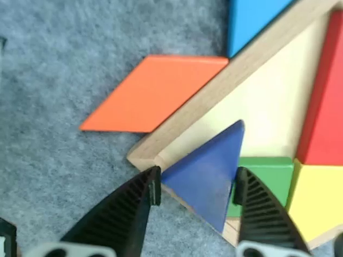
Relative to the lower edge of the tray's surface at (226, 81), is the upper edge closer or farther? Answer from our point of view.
Closer.

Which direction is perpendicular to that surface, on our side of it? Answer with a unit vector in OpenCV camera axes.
(-0.03, 0.44, -0.90)

